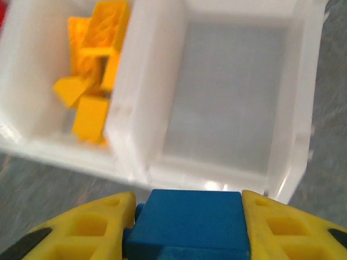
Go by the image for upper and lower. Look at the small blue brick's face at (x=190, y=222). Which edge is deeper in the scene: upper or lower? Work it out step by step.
Normal (right, down, forward): (-0.03, -0.95, -0.32)
Result: the upper edge
